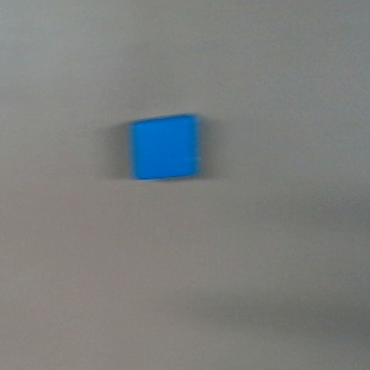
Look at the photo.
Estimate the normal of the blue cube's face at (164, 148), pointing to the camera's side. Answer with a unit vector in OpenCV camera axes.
[0.02, 0.15, -0.99]
